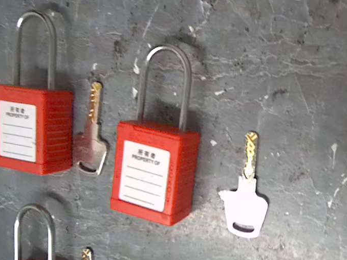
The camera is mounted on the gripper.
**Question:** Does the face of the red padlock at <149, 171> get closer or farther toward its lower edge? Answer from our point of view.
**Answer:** farther

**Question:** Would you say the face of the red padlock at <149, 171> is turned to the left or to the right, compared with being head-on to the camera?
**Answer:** left

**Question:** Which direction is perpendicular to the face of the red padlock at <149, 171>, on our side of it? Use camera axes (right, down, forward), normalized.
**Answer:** [-0.54, 0.09, -0.84]

